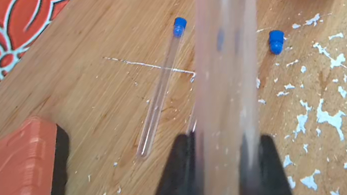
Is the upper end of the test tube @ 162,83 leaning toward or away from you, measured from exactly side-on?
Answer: away from me
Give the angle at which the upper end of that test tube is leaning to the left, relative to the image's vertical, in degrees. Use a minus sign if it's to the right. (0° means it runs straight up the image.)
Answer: -16
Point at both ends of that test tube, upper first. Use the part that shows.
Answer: 181,17 and 141,159
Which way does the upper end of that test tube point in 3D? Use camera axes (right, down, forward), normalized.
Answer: [0.23, -0.90, 0.38]
